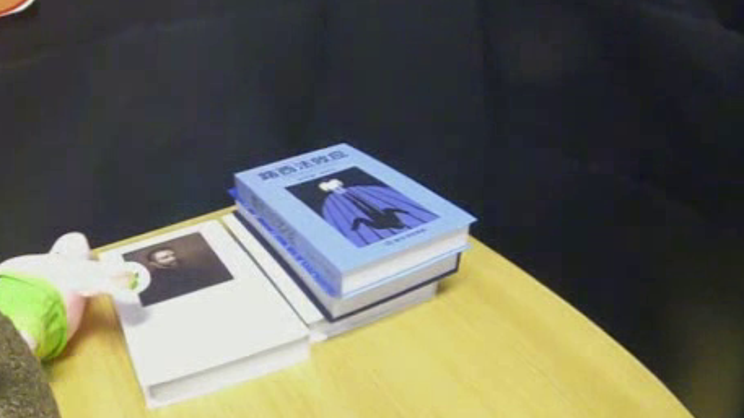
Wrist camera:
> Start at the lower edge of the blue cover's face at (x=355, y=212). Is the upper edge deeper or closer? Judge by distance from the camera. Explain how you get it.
Normal (right, down, forward): [-0.01, -0.86, -0.51]
Result: Deeper
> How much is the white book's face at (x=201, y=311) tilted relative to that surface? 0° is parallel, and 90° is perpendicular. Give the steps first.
Normal (right, down, forward): [0.01, -0.87, -0.49]
Other normal: [-0.01, -0.86, -0.51]
Result: 1 deg
